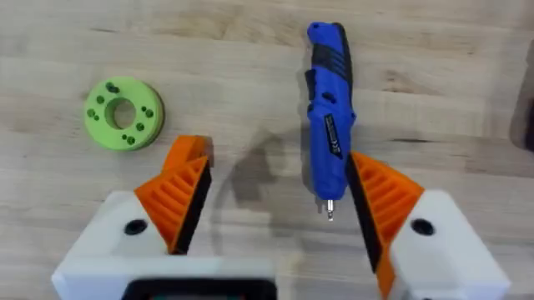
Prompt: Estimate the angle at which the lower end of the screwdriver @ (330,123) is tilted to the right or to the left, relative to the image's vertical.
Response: 1° left

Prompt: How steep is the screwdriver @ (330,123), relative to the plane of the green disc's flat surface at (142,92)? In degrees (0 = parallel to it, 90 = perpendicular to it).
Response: 3°

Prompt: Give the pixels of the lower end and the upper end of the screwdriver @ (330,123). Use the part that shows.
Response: (327,221) and (332,21)

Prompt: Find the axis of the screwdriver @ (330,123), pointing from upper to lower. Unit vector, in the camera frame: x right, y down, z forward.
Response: (-0.04, 1.00, -0.06)

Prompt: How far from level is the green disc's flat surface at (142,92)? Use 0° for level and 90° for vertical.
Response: 0°

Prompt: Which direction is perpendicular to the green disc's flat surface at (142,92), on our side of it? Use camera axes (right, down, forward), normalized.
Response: (-0.02, -0.01, -1.00)

